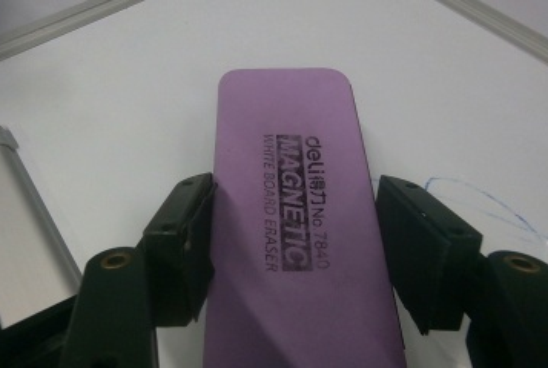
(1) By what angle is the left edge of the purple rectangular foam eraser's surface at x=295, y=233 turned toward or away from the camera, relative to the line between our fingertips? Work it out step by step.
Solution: Normal (right, down, forward): [0.02, -0.46, -0.89]
Line between the fingertips: [1.00, 0.01, 0.04]
Result: away by 1 degree
